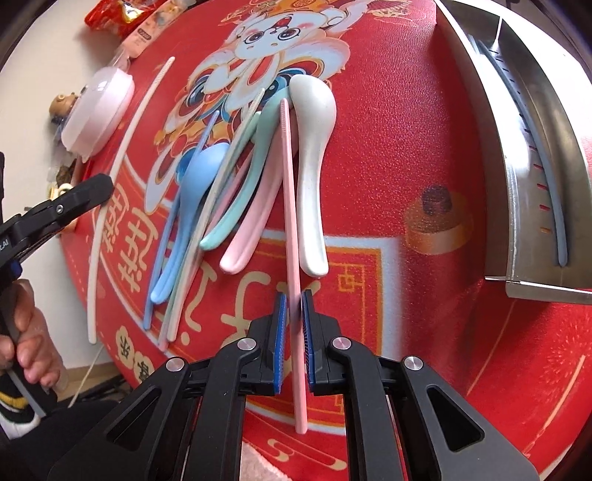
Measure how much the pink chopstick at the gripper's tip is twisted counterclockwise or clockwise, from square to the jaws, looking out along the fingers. 3° counterclockwise
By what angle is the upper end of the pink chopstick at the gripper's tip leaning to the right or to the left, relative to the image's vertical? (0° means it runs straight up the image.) 3° to the left
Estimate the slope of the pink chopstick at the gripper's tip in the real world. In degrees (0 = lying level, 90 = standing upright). 0°
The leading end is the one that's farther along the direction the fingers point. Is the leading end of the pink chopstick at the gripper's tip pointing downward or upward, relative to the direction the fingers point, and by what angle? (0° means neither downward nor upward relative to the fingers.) 67° upward
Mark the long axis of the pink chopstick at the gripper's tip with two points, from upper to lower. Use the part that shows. <284, 99> and <301, 434>
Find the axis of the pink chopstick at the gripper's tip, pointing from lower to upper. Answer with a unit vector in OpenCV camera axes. (-0.05, -0.99, 0.16)
